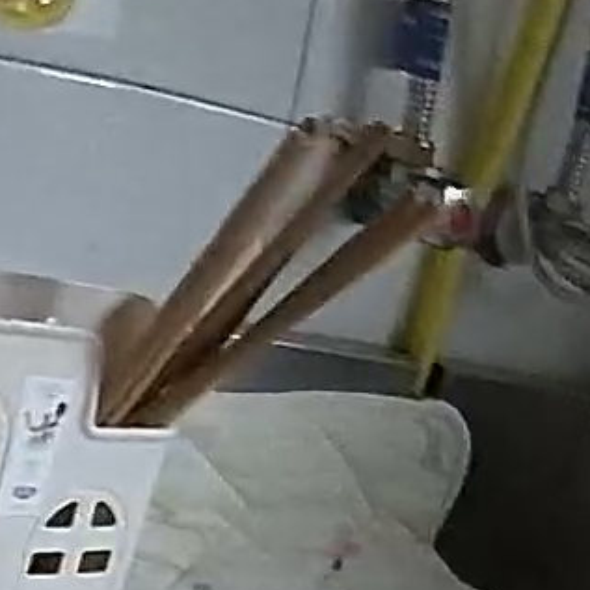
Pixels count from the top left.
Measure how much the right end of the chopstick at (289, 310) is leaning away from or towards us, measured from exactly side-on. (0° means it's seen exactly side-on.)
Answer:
15 deg towards
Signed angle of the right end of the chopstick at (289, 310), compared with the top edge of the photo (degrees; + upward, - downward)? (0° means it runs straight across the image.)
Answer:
38
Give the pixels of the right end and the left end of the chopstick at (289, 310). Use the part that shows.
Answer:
(437, 195) and (139, 426)
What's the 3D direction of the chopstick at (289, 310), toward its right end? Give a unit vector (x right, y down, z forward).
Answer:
x=0.77, y=-0.59, z=-0.24
